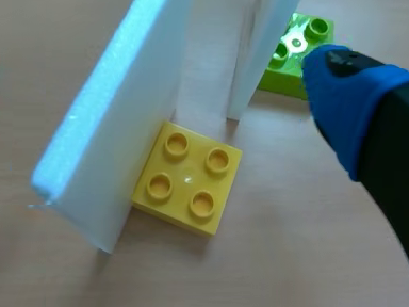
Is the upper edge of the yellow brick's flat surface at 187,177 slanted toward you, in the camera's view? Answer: No
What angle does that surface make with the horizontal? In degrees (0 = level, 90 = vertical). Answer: 3°
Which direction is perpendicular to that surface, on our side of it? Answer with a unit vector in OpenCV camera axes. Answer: (0.12, -0.21, -0.97)
